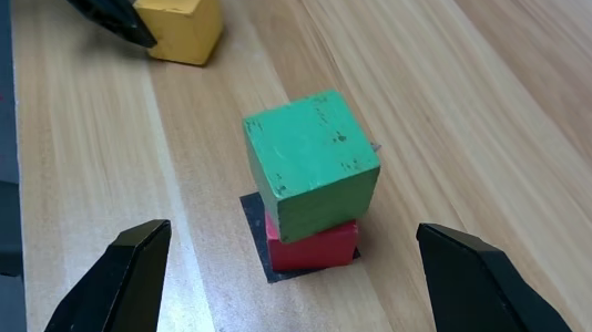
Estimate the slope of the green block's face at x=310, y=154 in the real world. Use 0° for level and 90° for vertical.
2 deg
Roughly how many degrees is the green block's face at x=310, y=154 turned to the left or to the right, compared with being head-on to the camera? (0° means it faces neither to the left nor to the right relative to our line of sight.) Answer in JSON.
{"direction": "right", "degrees": 2}
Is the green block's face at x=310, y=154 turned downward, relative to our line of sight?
No
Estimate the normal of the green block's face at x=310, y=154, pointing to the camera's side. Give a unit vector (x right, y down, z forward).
(0.00, -0.58, -0.81)
